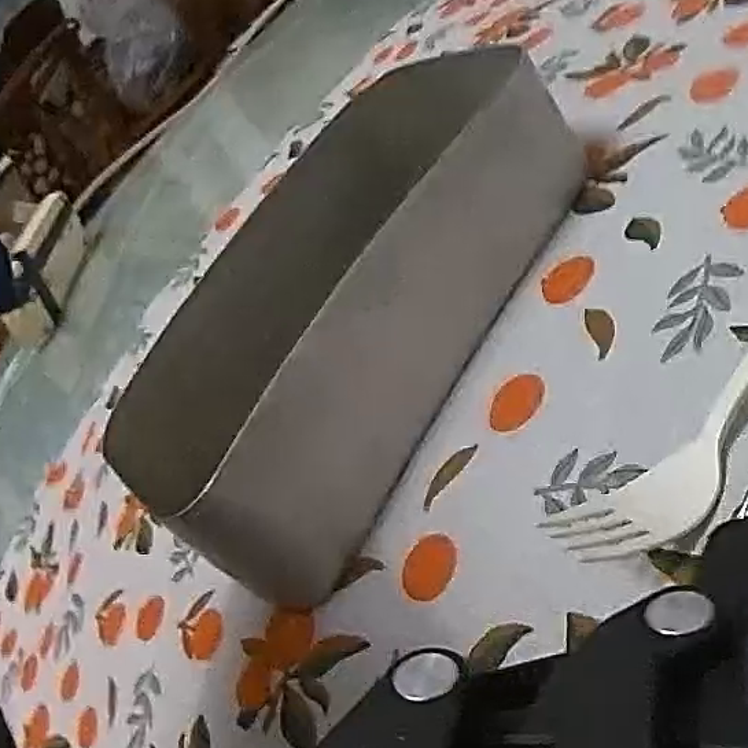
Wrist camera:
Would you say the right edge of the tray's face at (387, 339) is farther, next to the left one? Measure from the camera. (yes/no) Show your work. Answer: Normal (right, down, forward): x=0.54, y=0.14, z=-0.83
Result: Yes.
